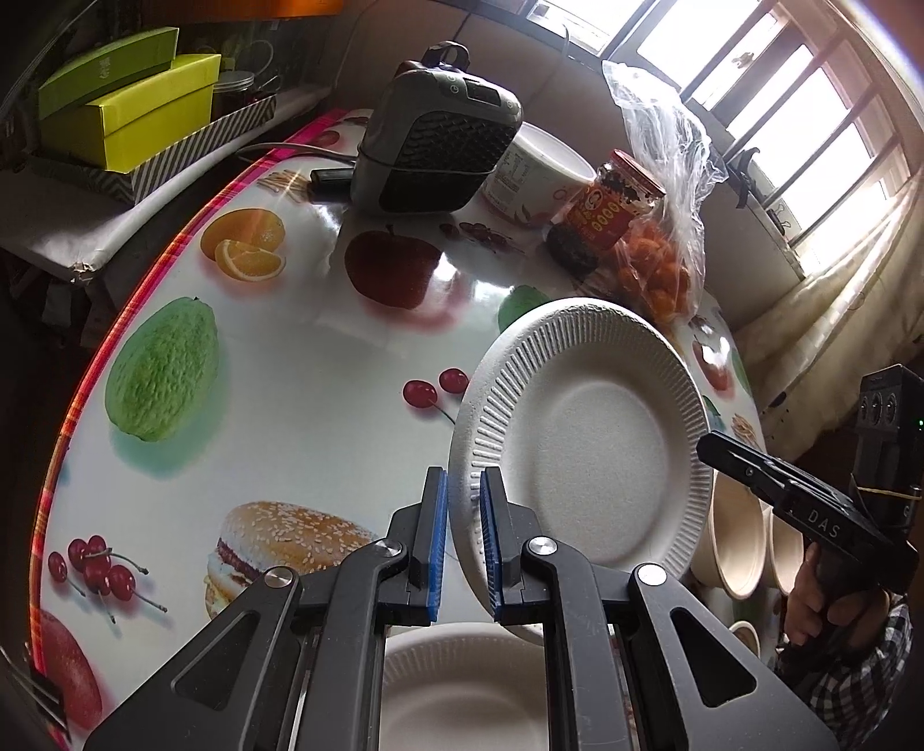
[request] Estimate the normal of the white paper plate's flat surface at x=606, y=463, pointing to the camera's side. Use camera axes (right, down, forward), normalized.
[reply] [0.32, -0.30, -0.90]
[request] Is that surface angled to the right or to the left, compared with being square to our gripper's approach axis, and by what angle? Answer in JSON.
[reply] {"direction": "right", "degrees": 20}
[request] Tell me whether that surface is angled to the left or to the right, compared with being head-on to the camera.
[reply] right
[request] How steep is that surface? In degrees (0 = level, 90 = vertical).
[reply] 12°
